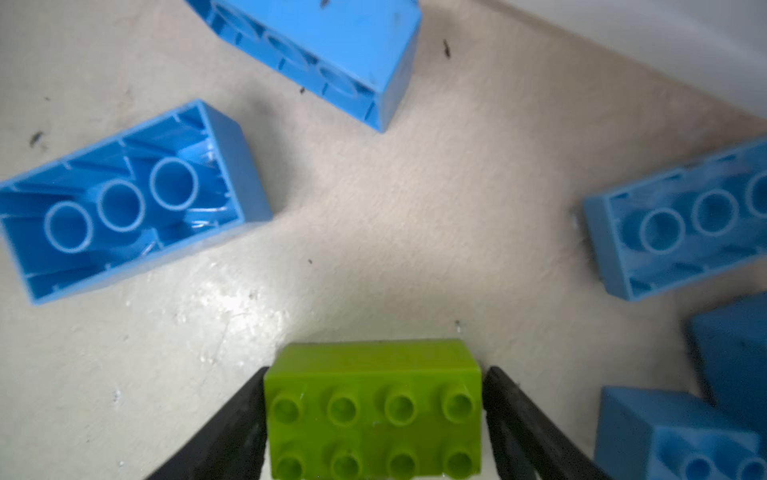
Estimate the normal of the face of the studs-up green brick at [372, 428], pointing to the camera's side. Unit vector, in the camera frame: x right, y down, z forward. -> [0.02, 0.04, -1.00]
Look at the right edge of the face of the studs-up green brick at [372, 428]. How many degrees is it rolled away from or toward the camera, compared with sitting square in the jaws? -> 0°
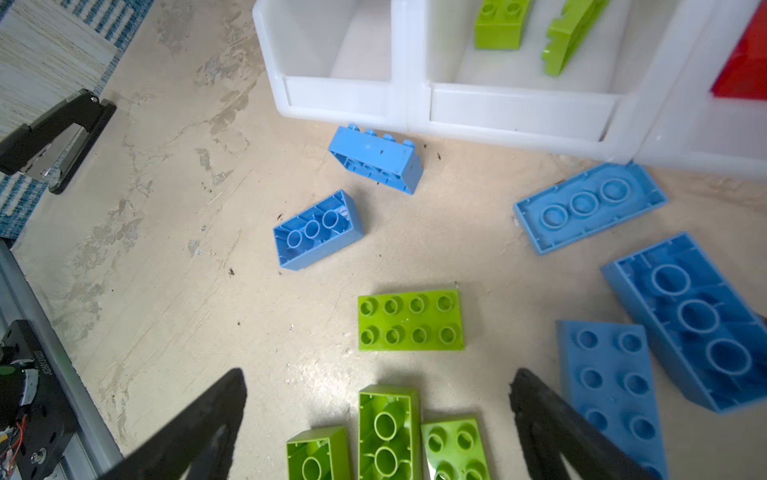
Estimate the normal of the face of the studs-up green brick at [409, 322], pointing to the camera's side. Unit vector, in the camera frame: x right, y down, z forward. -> [-0.32, -0.23, -0.92]
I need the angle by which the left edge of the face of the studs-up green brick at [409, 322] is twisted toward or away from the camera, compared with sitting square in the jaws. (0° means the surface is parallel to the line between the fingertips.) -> Away by 20°
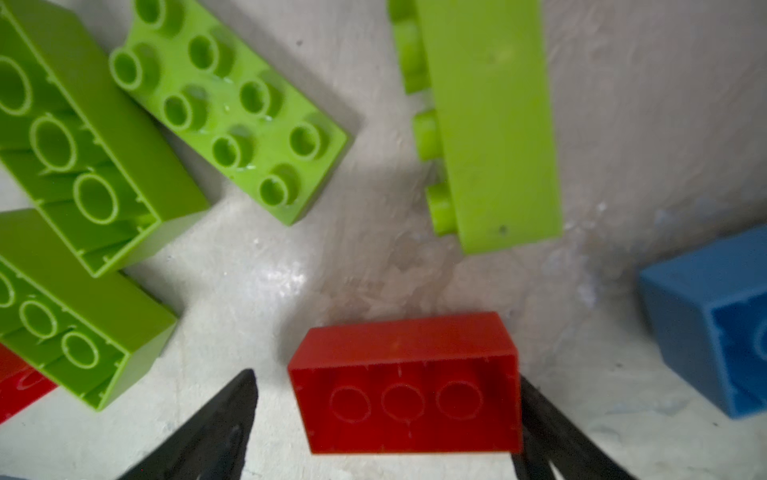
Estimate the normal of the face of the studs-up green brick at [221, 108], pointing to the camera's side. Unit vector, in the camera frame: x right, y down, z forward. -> [-0.11, 0.26, -0.96]
